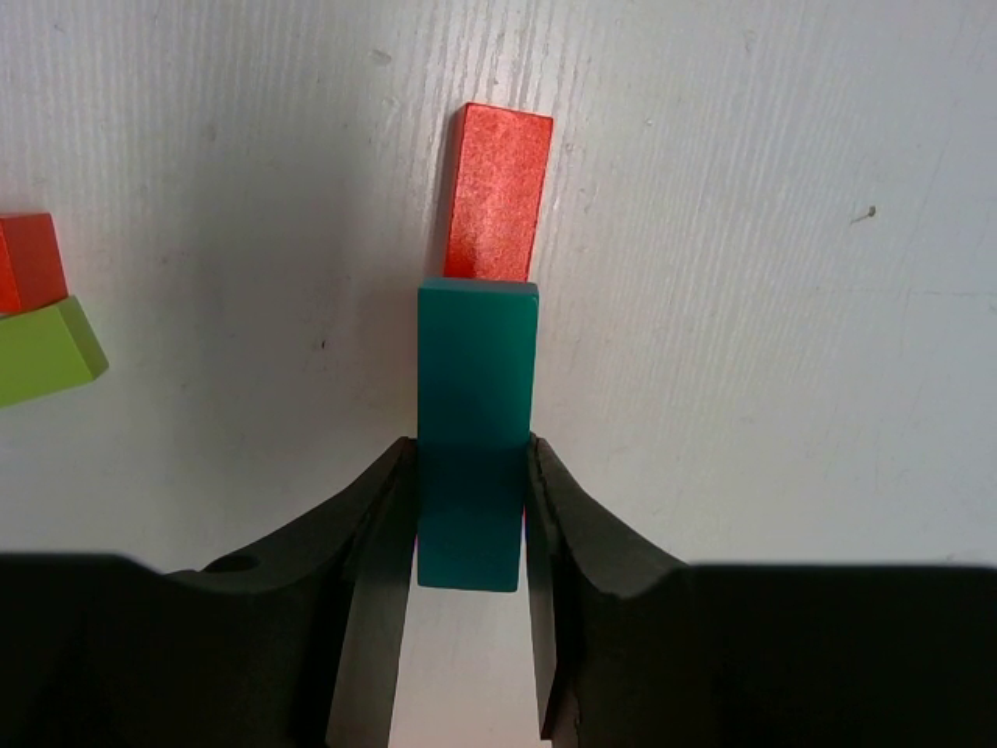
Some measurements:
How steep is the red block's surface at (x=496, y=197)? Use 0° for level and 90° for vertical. 0°.
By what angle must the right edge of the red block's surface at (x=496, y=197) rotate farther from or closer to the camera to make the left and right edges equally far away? Turn it 9° closer to the camera.
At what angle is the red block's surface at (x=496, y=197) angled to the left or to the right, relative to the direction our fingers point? 11° to the right.
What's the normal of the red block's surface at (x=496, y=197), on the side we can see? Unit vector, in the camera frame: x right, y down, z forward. x=0.16, y=0.30, z=-0.94
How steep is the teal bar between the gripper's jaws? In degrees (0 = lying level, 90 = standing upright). 0°.
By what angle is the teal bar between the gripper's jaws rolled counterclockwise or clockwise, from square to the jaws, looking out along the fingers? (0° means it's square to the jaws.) 1° clockwise.
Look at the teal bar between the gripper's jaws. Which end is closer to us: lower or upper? The upper end.
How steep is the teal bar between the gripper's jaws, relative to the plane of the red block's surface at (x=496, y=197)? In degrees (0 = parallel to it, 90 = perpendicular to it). 0°.
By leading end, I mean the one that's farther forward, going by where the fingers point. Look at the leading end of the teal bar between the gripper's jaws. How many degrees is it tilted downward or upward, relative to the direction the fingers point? 58° upward.
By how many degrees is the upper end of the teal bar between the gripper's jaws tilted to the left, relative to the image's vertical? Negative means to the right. 0
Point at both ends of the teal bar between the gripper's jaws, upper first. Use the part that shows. (x=473, y=279) and (x=472, y=590)
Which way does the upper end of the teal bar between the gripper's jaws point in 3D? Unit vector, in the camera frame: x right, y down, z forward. x=0.02, y=-0.95, z=-0.31
